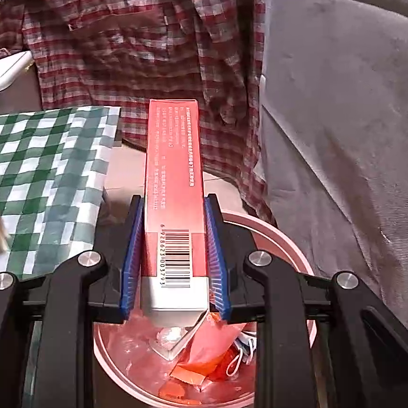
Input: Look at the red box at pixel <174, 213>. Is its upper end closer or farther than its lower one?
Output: Farther.
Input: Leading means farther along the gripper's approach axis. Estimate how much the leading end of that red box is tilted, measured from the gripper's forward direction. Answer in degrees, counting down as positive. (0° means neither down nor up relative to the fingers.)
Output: -37
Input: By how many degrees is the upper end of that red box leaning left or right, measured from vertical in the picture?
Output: 1° right.
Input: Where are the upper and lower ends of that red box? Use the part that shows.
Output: <175, 99> and <172, 326>
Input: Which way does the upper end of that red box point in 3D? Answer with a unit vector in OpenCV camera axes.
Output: (-0.04, -0.91, 0.41)
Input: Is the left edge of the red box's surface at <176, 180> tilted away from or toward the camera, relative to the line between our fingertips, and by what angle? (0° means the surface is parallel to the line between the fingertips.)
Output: 1° toward the camera.
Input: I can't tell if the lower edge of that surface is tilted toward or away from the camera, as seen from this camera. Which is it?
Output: Toward the camera.
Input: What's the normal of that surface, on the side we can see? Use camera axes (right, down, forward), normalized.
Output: (0.11, -0.44, -0.89)
